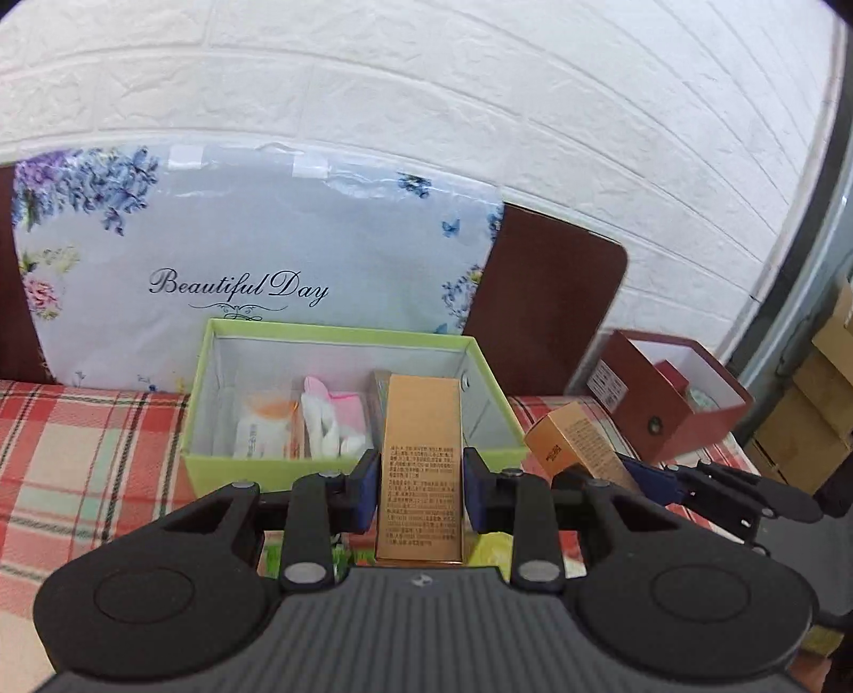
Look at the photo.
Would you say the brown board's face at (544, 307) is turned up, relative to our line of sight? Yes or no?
no
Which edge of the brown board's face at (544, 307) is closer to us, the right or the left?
the left edge
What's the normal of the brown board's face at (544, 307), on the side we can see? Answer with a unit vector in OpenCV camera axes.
[0.29, 0.57, -0.77]
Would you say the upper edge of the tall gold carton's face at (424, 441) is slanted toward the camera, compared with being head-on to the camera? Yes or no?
no
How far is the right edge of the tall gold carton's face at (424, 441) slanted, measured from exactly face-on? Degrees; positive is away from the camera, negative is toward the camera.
5
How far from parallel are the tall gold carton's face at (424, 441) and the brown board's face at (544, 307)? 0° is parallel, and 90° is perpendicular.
78°
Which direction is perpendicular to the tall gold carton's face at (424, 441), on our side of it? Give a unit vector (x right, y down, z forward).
[0.08, -0.67, -0.74]
